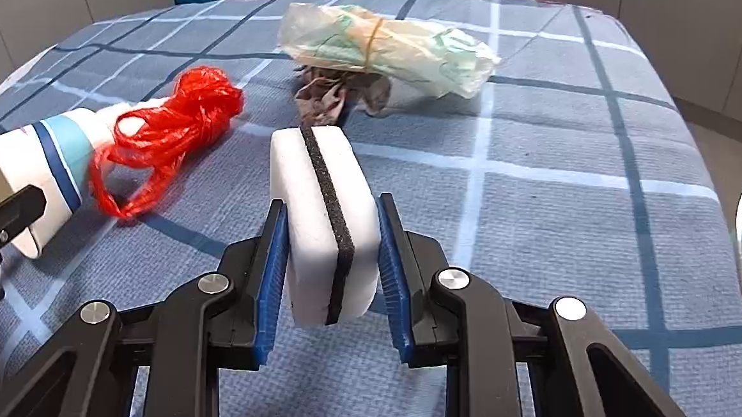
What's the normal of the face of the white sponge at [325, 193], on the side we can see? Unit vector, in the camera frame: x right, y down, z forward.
x=0.11, y=-0.66, z=-0.74
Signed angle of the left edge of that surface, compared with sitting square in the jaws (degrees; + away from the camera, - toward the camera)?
-2
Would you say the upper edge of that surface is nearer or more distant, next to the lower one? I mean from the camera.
More distant
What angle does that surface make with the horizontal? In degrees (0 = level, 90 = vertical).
10 degrees
